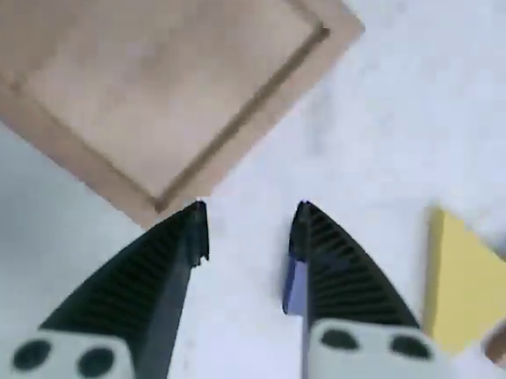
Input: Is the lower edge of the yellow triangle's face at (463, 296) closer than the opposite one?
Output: No
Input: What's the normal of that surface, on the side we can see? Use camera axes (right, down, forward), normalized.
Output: (0.06, 0.33, -0.94)
